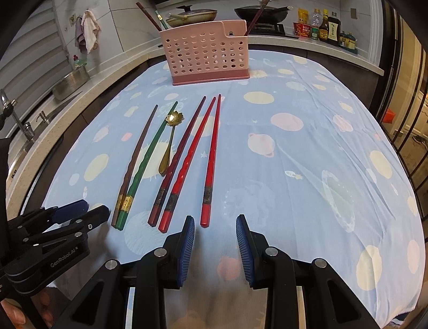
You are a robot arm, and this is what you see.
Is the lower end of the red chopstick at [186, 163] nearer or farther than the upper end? nearer
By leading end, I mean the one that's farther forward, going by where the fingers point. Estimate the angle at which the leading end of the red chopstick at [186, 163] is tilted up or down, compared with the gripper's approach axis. up by 41°
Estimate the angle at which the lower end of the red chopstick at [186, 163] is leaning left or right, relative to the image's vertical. left by 22°
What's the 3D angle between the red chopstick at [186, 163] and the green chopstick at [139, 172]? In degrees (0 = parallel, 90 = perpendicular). 5°
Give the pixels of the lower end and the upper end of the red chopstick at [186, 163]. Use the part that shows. [161, 232] and [215, 97]
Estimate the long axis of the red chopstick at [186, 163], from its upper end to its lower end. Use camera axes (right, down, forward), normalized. x=-0.21, y=0.76, z=-0.62
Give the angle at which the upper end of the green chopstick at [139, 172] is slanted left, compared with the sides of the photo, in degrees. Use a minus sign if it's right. -24
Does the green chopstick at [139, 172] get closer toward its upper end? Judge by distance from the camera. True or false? false
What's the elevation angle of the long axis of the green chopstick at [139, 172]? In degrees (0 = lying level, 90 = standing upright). 1°
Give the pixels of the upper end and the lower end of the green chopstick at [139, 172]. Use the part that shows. [167, 118] and [118, 229]
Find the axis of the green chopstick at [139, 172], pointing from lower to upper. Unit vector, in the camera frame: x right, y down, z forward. x=0.12, y=-0.76, z=0.64
